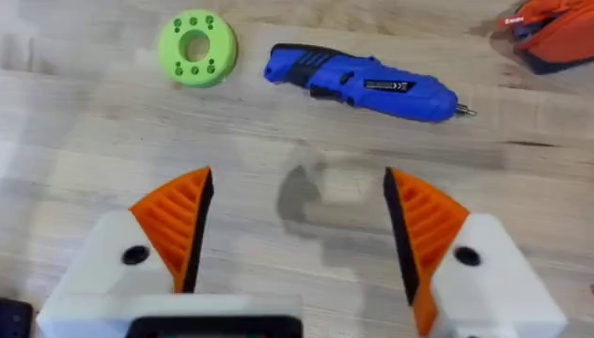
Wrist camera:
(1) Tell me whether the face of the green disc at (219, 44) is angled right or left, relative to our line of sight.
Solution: Left.
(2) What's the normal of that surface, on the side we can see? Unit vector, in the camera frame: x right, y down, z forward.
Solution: [-0.12, 0.00, -0.99]
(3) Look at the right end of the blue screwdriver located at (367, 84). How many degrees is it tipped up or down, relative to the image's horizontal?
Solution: 16° down.
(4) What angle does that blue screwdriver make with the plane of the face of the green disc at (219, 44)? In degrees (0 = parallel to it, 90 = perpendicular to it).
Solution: 1°.
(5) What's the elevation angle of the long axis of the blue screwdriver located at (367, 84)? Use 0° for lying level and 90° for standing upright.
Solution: 1°.
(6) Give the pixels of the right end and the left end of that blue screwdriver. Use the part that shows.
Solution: (475, 115) and (267, 55)
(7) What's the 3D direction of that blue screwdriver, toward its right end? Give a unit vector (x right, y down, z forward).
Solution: [0.94, 0.31, -0.13]
